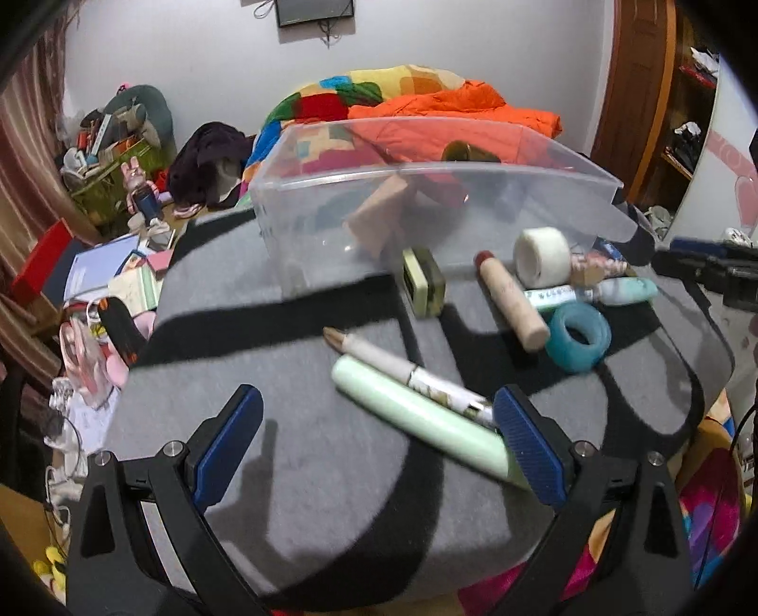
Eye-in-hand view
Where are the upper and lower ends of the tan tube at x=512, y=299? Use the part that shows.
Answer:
x=479, y=252 and x=541, y=348
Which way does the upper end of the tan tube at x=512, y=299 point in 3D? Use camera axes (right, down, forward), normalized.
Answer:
[-0.03, -0.60, 0.80]
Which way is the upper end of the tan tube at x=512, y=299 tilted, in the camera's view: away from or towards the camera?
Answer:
away
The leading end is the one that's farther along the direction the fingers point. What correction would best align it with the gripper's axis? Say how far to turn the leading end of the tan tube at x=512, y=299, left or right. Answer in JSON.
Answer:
{"turn": "right", "degrees": 1}
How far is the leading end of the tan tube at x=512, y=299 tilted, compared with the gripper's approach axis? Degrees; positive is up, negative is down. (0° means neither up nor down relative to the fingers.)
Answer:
21
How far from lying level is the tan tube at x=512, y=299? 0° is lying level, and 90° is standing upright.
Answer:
11 deg
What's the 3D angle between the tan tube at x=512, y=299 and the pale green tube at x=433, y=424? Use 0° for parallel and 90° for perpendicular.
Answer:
52 deg
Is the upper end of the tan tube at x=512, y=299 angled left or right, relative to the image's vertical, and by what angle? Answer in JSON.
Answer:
{"direction": "left", "degrees": 33}
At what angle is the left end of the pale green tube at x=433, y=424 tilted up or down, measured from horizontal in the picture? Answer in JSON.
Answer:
{"direction": "up", "degrees": 30}
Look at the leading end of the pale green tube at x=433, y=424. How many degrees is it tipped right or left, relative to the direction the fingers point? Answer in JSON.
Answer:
{"direction": "left", "degrees": 56}
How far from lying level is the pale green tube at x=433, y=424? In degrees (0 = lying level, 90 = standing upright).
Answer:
1 deg
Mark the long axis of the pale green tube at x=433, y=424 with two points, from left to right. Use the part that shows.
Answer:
x=335, y=363 and x=535, y=477
